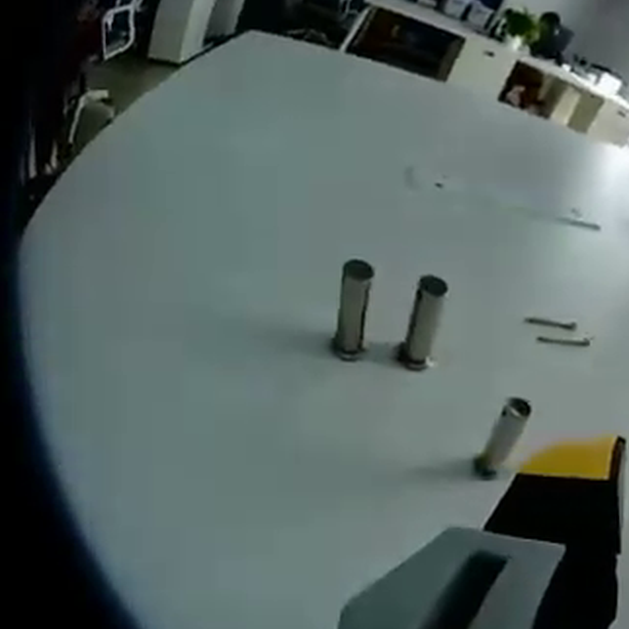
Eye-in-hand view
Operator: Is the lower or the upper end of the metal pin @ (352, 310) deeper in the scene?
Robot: The lower end.
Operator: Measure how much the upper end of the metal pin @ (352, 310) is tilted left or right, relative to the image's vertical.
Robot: Right by 7°.
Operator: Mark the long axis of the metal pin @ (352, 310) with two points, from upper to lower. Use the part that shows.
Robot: (360, 260) and (347, 360)
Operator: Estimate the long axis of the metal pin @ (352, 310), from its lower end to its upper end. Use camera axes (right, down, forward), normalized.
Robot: x=0.06, y=-0.74, z=-0.67
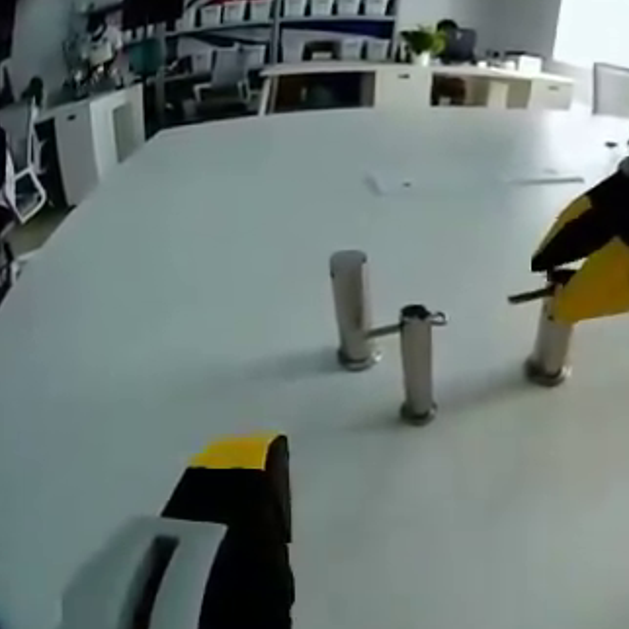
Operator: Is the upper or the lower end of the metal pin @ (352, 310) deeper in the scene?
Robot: The lower end.
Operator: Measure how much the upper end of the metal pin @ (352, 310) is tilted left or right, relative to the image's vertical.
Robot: Left by 7°.
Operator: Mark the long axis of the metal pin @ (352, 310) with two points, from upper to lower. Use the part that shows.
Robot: (346, 250) and (360, 370)
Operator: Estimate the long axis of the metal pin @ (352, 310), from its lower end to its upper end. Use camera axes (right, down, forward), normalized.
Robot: x=-0.14, y=-0.81, z=-0.57
